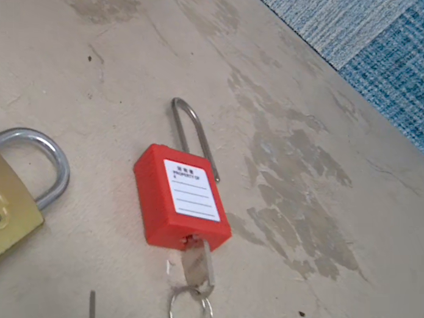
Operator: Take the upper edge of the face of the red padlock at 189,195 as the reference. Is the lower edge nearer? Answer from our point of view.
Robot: yes
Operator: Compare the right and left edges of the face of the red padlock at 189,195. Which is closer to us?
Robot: left
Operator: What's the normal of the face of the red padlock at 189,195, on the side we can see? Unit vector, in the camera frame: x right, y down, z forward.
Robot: x=0.60, y=-0.59, z=-0.53
